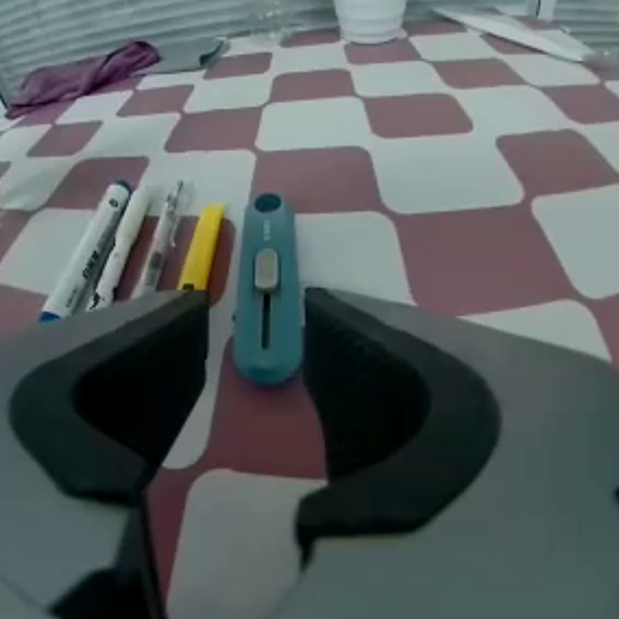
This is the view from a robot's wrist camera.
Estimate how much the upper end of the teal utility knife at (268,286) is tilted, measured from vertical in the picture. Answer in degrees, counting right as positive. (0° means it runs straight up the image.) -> 2
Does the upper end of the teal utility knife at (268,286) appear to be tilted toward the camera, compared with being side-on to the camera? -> no
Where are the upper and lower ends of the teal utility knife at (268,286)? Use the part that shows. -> (270,195) and (265,384)
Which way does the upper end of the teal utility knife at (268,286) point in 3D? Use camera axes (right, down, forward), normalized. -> x=-0.05, y=-0.93, z=0.37
